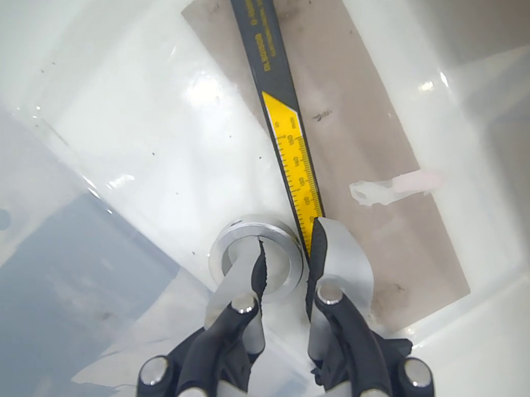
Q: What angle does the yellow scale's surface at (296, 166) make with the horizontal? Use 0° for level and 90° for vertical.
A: 7°.
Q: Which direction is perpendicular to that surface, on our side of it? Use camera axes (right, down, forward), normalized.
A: (0.05, 0.17, -0.98)
